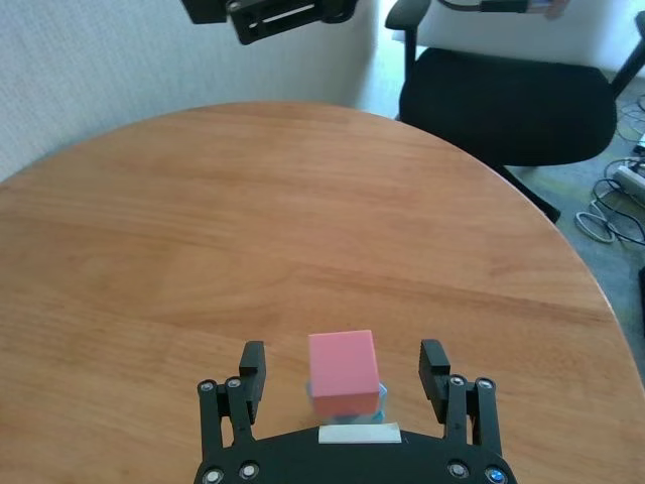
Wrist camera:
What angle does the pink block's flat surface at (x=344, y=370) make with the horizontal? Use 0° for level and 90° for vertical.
5 degrees

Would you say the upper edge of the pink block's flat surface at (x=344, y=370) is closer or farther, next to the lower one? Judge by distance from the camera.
farther

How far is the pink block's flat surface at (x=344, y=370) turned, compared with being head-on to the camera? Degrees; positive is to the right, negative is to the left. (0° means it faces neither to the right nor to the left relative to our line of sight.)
-2

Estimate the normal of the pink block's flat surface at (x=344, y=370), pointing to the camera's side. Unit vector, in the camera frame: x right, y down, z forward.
[-0.07, -0.69, -0.72]

